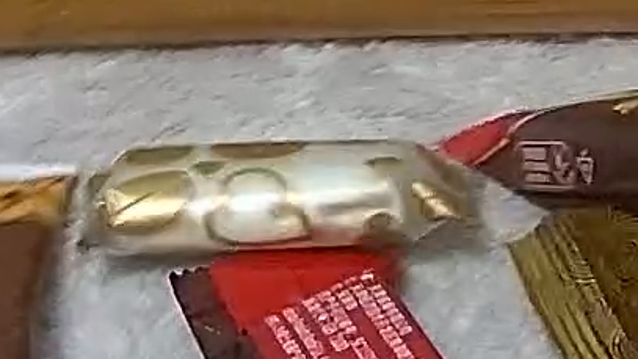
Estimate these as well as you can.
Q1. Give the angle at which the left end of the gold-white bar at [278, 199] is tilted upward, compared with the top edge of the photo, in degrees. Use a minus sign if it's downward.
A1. -2

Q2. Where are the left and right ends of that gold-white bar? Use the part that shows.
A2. [77, 205] and [480, 191]

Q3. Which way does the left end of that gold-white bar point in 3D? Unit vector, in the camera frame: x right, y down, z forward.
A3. x=-1.00, y=0.03, z=-0.01

